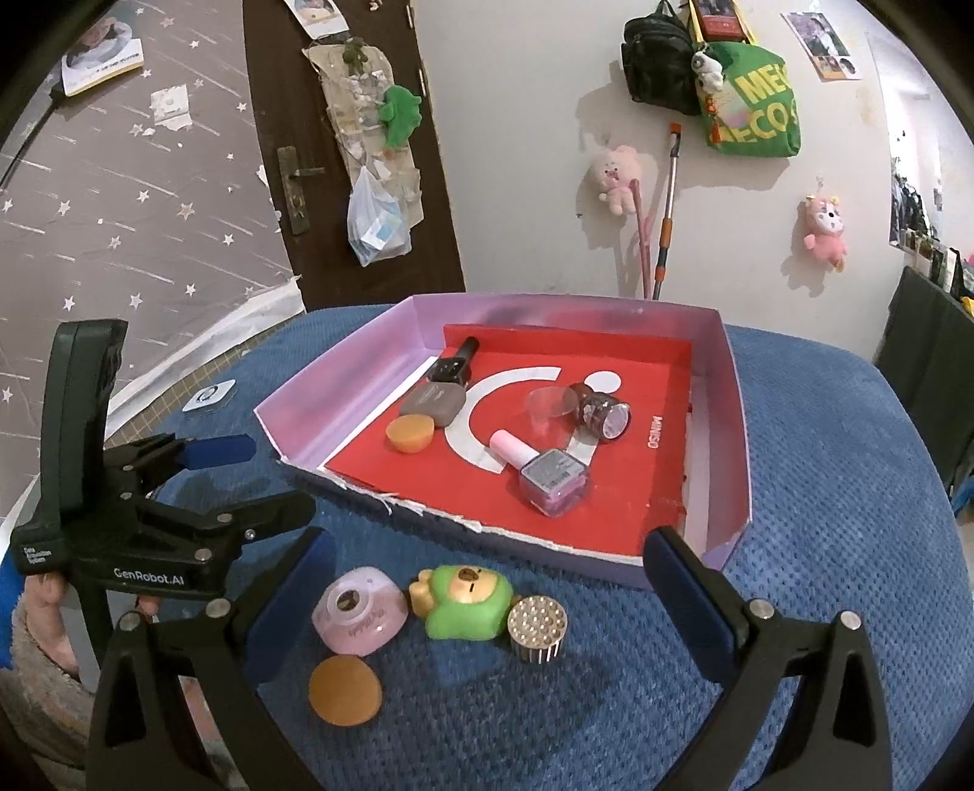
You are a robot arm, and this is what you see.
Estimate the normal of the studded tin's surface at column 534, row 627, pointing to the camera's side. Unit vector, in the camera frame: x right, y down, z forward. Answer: x=-0.16, y=-0.78, z=-0.61
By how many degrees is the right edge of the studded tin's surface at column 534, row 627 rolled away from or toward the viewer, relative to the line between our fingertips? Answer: toward by 9°
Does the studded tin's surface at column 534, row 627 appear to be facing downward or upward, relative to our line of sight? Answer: up
